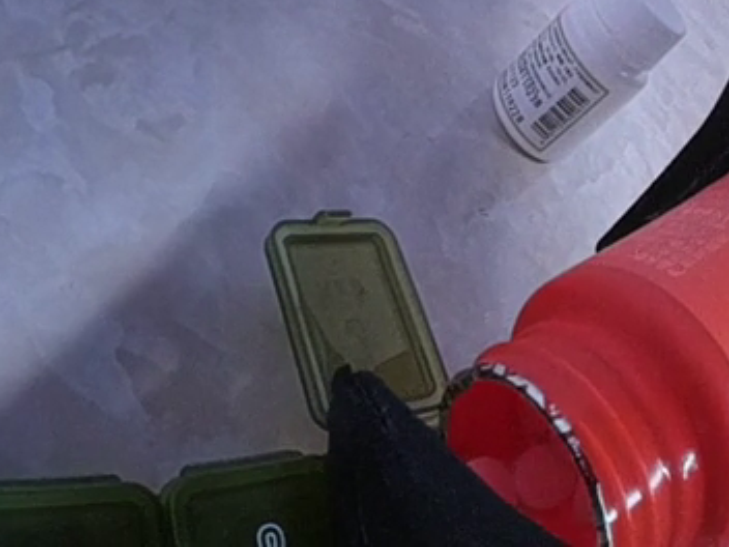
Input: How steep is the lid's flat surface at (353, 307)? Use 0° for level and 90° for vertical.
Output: 2°
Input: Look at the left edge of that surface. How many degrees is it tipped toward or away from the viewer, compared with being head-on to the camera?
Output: 35° toward
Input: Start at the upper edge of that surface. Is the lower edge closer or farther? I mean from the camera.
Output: closer
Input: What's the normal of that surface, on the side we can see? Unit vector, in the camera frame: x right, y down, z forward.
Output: x=0.53, y=-0.44, z=-0.72
